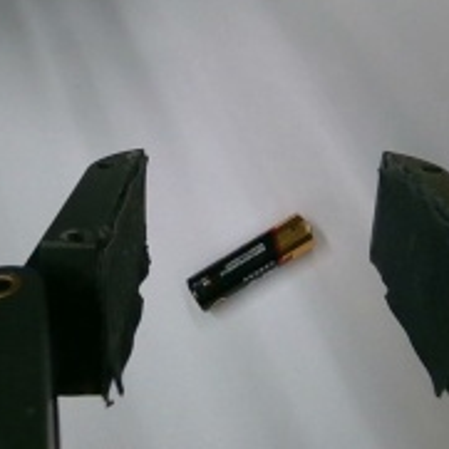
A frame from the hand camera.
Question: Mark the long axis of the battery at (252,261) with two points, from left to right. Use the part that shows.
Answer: (193,295) and (310,227)

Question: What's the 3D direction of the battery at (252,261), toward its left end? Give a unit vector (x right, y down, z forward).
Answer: x=-0.87, y=0.49, z=-0.02

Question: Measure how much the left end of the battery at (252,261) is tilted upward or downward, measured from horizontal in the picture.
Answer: 30 degrees down

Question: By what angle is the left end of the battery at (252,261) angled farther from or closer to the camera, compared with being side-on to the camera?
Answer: 2 degrees closer

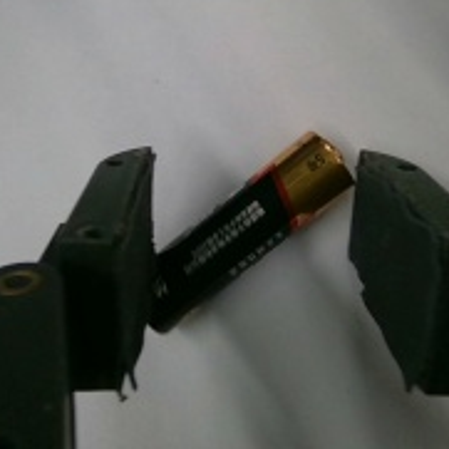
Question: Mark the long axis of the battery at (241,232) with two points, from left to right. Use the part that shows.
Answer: (144,316) and (335,149)

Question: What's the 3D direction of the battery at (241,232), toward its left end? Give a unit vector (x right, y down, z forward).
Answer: x=-0.76, y=0.65, z=0.03

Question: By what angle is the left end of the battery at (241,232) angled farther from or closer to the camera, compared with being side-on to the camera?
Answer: 1 degree farther

